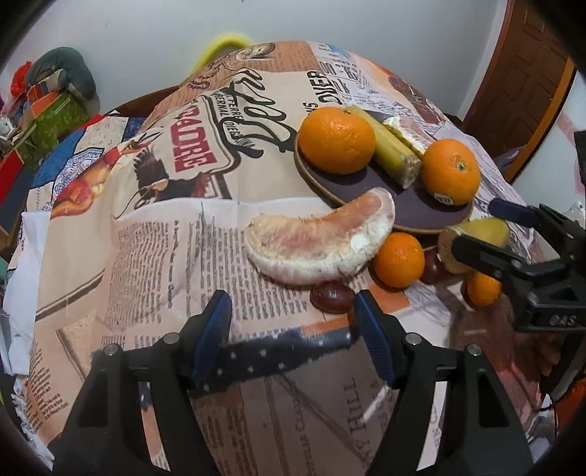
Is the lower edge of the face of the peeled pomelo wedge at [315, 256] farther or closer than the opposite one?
Closer
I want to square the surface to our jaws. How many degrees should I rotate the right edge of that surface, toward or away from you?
Turn it 6° away from me
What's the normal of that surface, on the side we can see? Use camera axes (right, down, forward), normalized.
x=-0.10, y=-0.53, z=-0.84
